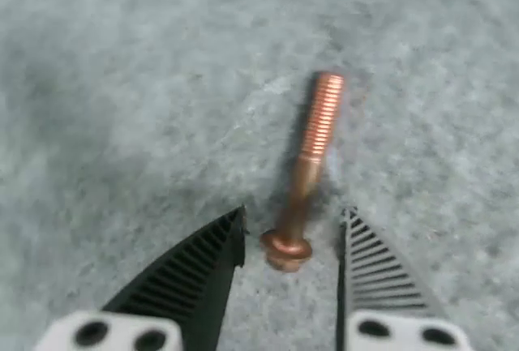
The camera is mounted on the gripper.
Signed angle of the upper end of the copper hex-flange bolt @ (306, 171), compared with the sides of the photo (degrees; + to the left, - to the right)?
-16
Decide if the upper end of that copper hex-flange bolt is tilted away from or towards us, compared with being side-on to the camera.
Towards us.
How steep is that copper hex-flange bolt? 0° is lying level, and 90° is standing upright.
6°.
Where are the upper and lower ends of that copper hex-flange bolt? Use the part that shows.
(335, 73) and (279, 269)
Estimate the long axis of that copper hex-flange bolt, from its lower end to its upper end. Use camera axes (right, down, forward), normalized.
x=0.22, y=-0.90, z=-0.37
